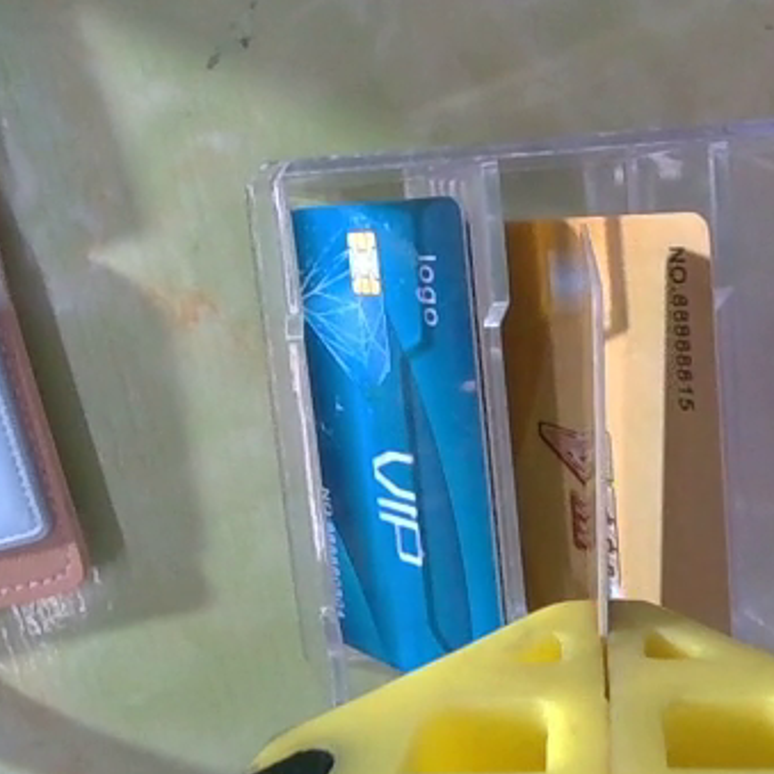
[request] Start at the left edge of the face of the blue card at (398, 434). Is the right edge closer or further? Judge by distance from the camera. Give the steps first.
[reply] Normal (right, down, forward): [-0.80, 0.21, -0.57]
Result: closer
